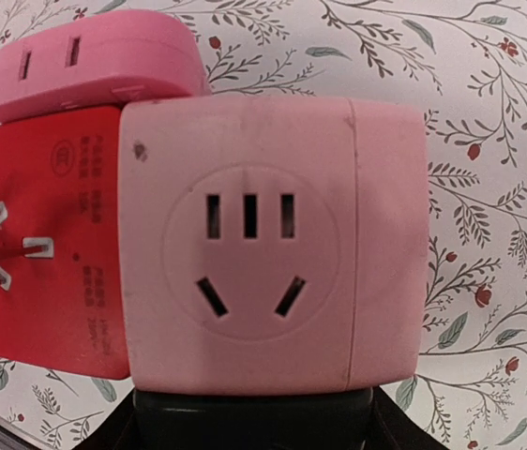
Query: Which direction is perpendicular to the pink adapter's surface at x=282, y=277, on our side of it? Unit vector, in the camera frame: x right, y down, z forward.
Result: x=0.04, y=0.03, z=-1.00
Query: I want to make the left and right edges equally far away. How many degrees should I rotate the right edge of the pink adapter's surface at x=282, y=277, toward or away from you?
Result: Turn it toward me by 6°.
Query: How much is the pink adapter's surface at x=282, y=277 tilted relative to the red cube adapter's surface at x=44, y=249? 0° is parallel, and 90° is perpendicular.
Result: 1°.
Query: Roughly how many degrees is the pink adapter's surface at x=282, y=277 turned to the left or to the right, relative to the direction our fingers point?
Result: 0°.
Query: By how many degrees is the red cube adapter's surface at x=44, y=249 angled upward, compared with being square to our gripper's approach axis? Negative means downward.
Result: 24
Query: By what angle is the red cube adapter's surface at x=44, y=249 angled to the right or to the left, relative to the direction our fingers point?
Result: 0°.
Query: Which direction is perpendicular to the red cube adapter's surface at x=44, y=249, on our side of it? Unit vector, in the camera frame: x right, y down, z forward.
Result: x=0.04, y=0.02, z=-1.00
